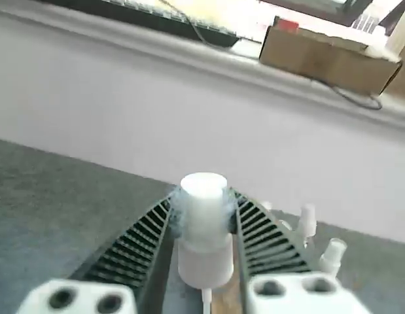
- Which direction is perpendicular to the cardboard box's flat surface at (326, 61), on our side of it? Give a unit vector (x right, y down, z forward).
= (-0.29, 0.56, -0.78)
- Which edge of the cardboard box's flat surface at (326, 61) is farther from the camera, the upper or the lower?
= The lower edge.
